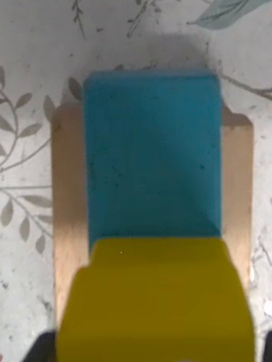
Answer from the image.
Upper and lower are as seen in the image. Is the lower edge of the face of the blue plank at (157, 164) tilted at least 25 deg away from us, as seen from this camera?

no

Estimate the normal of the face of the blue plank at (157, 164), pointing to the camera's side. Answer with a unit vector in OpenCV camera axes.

[-0.02, 0.29, -0.96]

